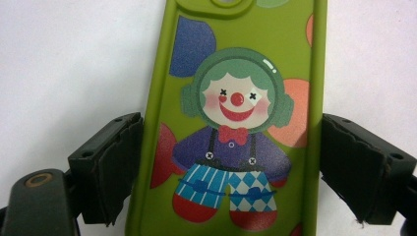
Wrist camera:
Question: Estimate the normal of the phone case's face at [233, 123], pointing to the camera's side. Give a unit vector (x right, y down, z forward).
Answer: [-0.03, -0.18, -0.98]

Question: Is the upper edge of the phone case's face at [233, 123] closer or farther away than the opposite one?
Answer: Farther away

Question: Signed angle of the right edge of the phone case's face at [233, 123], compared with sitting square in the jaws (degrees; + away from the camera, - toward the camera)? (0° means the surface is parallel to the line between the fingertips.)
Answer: -2

